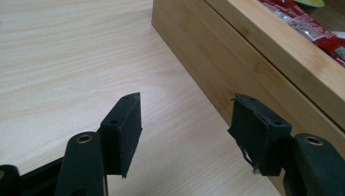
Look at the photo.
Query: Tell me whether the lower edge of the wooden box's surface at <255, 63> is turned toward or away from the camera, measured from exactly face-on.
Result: Away from the camera
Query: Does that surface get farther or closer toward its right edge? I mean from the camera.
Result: Closer
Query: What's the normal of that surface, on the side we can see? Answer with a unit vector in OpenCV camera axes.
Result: (-0.85, 0.34, -0.41)
